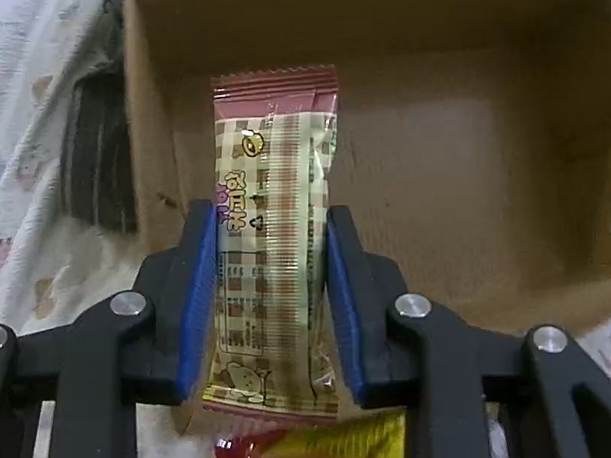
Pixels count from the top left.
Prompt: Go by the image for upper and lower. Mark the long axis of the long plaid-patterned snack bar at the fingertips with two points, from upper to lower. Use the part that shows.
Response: 271,65 and 267,418

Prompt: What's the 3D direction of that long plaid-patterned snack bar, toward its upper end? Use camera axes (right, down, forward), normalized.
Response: x=-0.01, y=-0.99, z=0.14

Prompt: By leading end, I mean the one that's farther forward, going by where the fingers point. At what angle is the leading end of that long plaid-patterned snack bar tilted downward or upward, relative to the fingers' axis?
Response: Up by 50°.

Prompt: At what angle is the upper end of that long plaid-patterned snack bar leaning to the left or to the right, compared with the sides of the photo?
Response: Right by 1°.

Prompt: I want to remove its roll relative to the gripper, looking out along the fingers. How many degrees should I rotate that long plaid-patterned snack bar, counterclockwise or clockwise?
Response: Turn it CCW by 1°.

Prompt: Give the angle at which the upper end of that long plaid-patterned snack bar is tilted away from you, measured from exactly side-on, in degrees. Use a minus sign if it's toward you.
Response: 8

